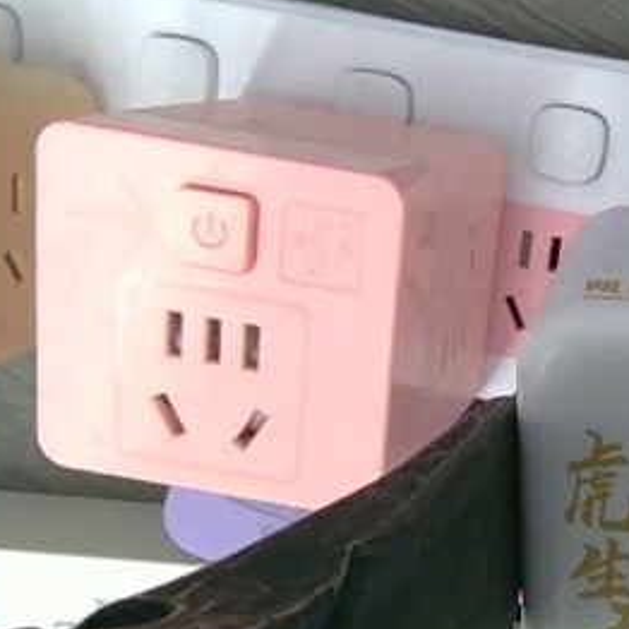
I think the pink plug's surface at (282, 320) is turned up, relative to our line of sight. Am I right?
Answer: no
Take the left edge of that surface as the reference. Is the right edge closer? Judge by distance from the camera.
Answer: yes
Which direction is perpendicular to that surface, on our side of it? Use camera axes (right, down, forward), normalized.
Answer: [-0.40, 0.25, -0.88]
